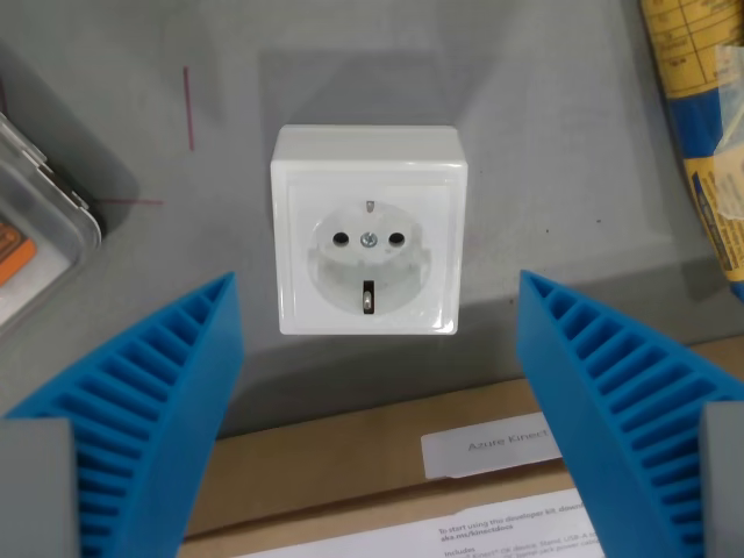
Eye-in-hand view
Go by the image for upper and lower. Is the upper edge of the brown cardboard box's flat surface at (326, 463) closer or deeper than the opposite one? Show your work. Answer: Normal (right, down, forward): [-0.24, -0.91, -0.35]
Result: Deeper.
